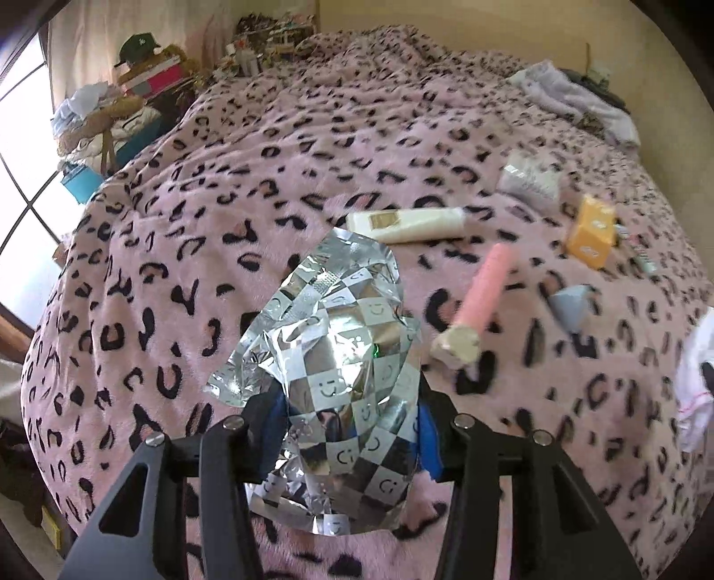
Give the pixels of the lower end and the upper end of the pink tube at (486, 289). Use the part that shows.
(464, 333) and (505, 243)
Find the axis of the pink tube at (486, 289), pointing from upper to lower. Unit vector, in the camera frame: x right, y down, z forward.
(-0.56, 0.76, -0.33)
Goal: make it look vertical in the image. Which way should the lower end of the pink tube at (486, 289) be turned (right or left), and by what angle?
Turn it right by 24 degrees
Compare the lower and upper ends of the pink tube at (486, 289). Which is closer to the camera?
Lower
